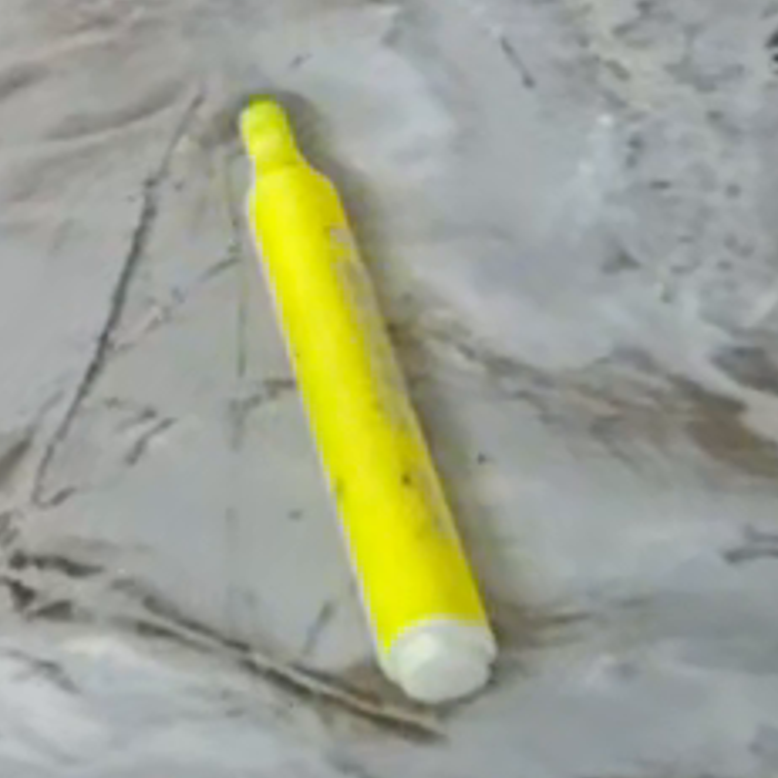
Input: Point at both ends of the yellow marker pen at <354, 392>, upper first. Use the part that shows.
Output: <257, 99> and <456, 700>
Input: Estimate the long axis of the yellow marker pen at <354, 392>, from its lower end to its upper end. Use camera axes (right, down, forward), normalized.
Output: (-0.23, -0.75, 0.62)
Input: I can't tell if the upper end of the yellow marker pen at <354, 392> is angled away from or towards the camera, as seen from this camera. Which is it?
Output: away
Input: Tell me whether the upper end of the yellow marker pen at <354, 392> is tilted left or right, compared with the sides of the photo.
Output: left
